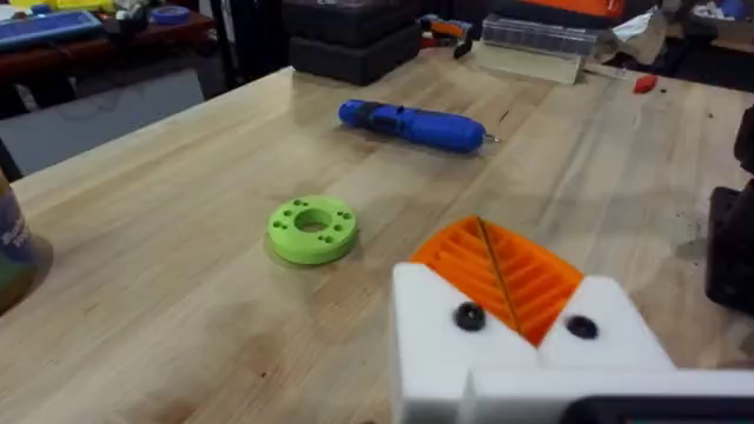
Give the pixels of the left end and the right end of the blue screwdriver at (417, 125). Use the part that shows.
(339, 109) and (495, 143)
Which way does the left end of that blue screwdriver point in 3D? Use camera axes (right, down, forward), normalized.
[-0.89, -0.28, 0.36]
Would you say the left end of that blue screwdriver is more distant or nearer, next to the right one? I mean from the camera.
more distant
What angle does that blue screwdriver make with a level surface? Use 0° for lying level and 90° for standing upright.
1 deg
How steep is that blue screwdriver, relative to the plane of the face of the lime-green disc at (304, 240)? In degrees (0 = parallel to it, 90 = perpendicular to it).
1 deg
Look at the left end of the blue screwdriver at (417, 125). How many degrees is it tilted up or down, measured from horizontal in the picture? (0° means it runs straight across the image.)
up by 12 deg
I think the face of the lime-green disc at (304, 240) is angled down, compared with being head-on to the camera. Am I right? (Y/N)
N
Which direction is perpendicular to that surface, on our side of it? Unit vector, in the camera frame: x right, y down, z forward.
[0.01, -0.78, -0.62]
